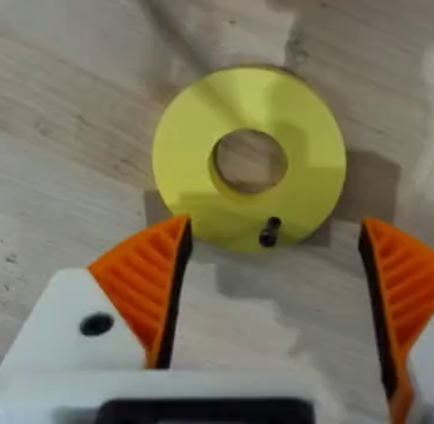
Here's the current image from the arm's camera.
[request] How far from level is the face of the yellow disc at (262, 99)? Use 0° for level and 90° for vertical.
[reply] 0°.
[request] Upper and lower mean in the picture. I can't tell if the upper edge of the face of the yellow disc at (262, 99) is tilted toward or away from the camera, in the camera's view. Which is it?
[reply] Toward.
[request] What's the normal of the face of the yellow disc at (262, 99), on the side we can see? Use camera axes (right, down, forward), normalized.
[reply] (-0.14, 0.43, -0.89)
